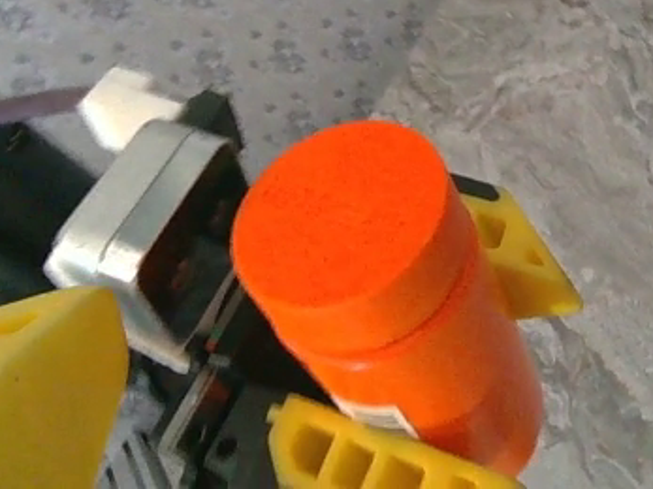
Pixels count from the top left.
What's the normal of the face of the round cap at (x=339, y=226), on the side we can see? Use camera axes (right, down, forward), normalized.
[-0.32, -0.53, -0.78]

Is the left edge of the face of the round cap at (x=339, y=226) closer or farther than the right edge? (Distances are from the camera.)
farther

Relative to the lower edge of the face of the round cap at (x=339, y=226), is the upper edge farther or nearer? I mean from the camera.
farther

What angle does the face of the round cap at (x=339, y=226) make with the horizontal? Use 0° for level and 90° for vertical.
27 deg

